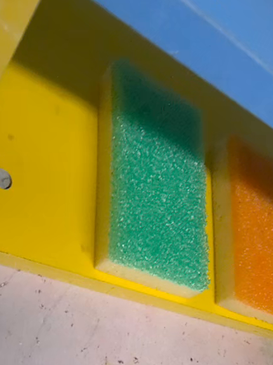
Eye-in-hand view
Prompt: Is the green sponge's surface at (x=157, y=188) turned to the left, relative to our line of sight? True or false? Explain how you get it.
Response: Normal (right, down, forward): x=0.58, y=-0.44, z=-0.68
Result: false

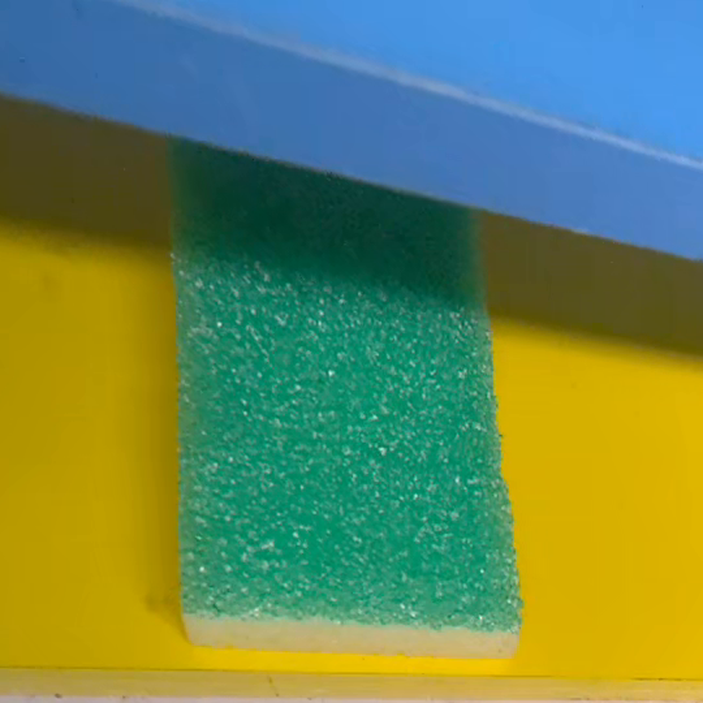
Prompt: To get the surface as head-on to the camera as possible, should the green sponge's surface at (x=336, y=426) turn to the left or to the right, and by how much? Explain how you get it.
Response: Normal (right, down, forward): x=0.05, y=-0.63, z=-0.78
Result: turn it left by 2°

